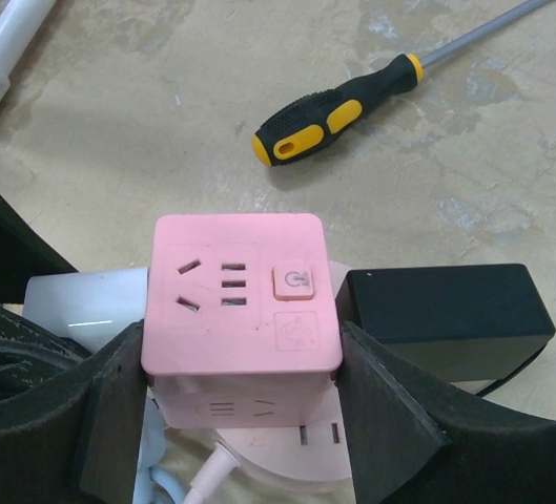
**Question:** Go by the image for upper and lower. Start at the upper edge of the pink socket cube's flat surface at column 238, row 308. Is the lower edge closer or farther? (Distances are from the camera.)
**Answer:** Closer.

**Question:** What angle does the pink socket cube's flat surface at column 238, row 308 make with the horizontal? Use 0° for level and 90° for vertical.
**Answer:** 22 degrees.

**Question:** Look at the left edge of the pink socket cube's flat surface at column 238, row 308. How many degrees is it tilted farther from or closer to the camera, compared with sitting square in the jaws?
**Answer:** 0 degrees.

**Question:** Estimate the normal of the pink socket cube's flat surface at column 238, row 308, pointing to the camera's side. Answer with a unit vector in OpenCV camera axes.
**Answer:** [0.06, -0.55, -0.83]

